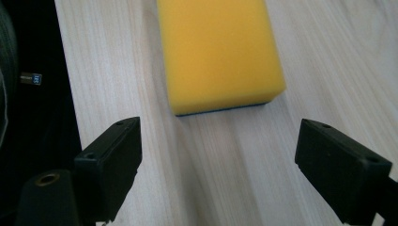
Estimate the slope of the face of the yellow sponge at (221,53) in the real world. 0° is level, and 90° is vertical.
1°

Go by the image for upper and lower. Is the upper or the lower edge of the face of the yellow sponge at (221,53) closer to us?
the lower edge

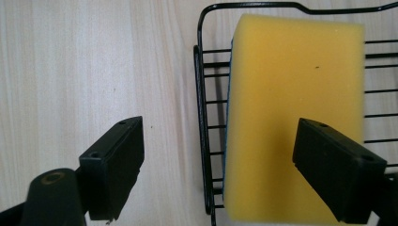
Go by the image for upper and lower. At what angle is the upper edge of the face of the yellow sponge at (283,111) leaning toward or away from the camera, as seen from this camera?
1° away from the camera

